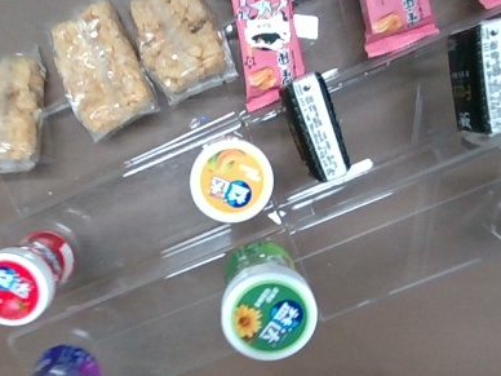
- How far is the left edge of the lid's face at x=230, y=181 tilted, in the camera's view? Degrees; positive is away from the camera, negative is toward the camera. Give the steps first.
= Normal (right, down, forward): [0.06, 0.13, -0.99]
Result: -1
